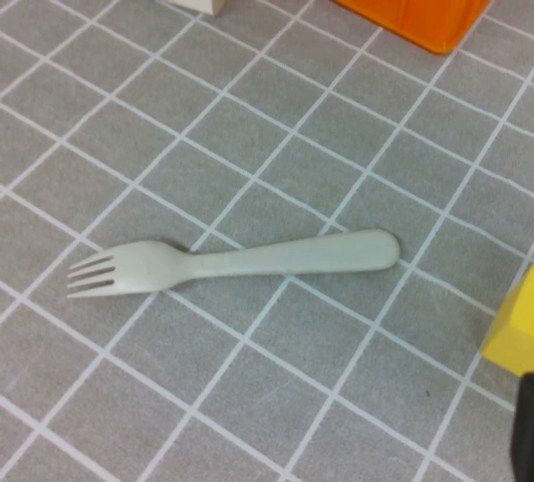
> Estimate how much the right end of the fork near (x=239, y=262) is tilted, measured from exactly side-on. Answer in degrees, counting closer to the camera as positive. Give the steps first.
Ends: right (x=399, y=250); left (x=65, y=274)
Axis, left to right (right, down, forward): [0.99, -0.07, 0.12]
Result: -4
